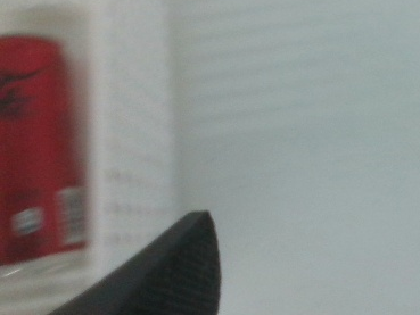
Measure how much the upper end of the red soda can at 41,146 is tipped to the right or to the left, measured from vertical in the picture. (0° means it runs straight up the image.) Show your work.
Ends: upper 37,36; lower 46,259
Result: 2° left.
